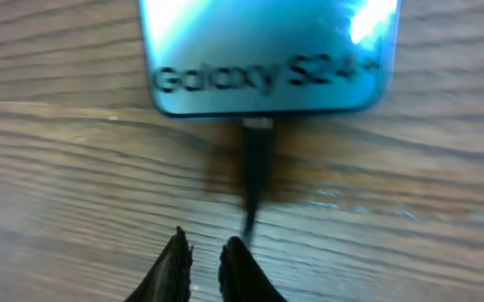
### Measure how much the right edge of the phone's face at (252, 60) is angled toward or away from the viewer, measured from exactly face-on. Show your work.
Normal (right, down, forward): [-0.14, 0.34, -0.93]
Result: toward by 6°

